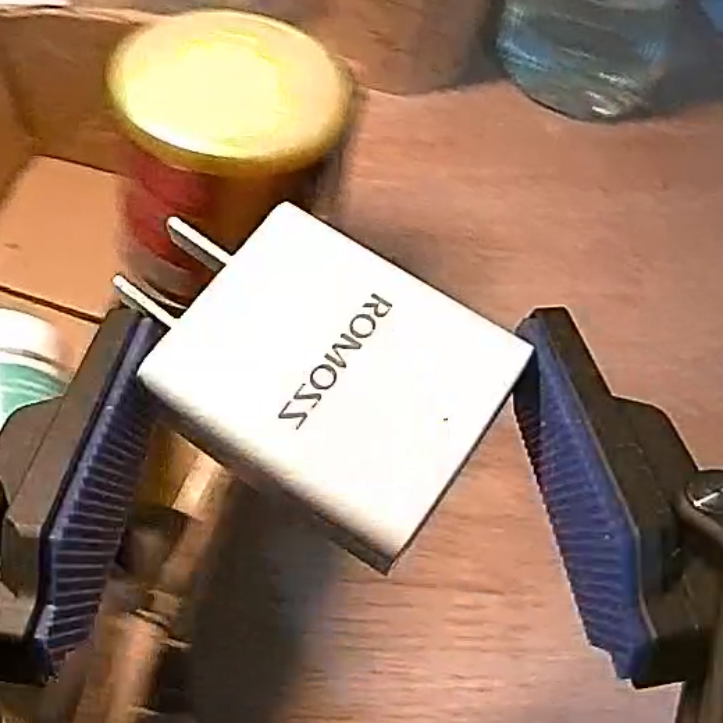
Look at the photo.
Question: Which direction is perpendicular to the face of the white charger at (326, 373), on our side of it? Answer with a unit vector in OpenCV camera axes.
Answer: (0.02, -0.33, -0.94)

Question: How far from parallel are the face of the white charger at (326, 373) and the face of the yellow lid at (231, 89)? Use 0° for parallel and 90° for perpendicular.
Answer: 15°

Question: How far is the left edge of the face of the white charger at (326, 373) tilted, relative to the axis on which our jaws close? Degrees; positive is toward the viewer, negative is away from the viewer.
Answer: -1

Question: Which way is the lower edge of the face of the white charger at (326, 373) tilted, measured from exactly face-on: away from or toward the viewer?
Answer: Toward

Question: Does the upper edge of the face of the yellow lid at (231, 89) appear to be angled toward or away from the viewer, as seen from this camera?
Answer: Away

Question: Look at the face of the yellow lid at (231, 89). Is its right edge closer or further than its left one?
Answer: Further

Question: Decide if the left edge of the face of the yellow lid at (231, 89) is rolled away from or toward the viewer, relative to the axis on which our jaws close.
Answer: Toward

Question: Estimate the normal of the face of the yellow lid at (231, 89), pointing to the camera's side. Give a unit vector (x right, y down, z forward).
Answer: (0.20, -0.49, -0.84)

